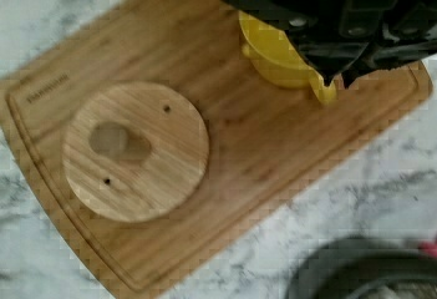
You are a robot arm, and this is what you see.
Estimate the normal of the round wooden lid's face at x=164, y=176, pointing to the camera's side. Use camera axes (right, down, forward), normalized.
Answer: [-0.13, -0.17, -0.98]
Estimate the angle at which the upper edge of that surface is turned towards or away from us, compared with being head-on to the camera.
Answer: 6° away.
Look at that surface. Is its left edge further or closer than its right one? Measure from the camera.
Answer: Further.
